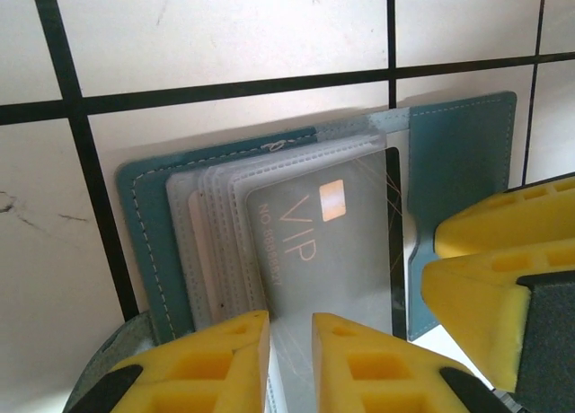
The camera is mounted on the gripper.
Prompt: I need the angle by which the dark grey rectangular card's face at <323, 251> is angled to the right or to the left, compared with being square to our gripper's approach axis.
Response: right by 32°

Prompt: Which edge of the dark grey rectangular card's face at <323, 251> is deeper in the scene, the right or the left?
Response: right

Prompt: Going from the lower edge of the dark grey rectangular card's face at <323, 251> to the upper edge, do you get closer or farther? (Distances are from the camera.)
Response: closer

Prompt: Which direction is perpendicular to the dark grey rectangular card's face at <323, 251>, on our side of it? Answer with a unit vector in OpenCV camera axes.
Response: (0.52, 0.20, -0.83)

